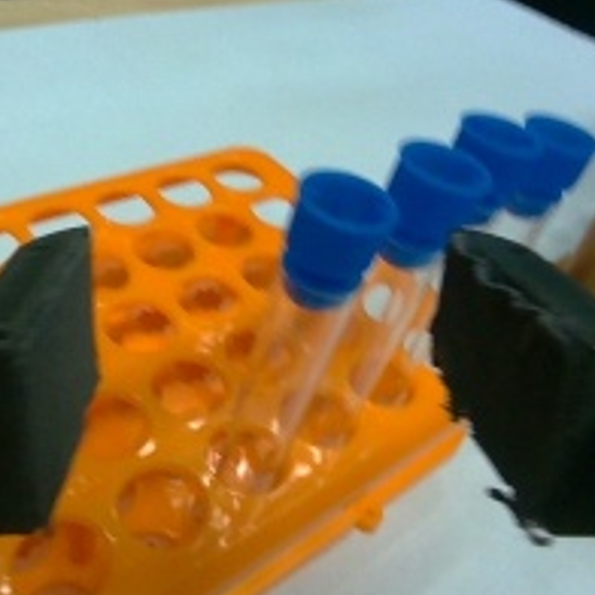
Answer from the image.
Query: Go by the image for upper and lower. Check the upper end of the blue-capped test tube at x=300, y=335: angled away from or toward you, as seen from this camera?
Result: Toward.
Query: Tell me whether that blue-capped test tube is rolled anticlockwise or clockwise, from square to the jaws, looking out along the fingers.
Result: Clockwise.
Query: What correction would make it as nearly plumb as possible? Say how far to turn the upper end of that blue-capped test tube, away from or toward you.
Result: Turn it away from me by 6°.
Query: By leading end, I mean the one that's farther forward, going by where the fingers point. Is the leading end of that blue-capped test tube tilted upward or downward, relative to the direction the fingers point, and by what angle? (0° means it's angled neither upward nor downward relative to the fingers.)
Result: Down by 61°.
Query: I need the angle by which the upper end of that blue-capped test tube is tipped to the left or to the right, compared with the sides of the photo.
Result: Right by 21°.
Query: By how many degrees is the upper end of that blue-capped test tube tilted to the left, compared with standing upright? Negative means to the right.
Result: -1
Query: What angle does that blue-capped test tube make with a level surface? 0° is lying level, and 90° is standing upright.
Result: 84°.
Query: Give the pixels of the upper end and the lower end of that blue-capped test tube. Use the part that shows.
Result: x=359, y=178 and x=238, y=496
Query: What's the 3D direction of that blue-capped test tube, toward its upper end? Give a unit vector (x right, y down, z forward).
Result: x=0.22, y=-0.64, z=-0.74
